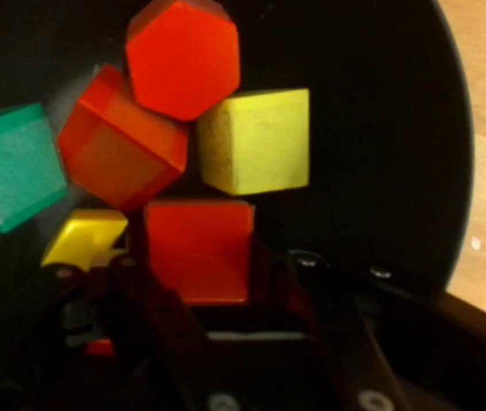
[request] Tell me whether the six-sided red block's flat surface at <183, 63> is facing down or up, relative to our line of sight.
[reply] Down.
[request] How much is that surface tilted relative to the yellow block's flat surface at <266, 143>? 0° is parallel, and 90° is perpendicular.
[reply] 28°.
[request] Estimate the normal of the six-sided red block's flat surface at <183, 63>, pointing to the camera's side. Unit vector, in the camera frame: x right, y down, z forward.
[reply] x=0.14, y=0.60, z=-0.78
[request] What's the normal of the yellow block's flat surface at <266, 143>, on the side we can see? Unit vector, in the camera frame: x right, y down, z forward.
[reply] x=0.33, y=0.19, z=-0.92
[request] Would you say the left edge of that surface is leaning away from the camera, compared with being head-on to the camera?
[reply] No.
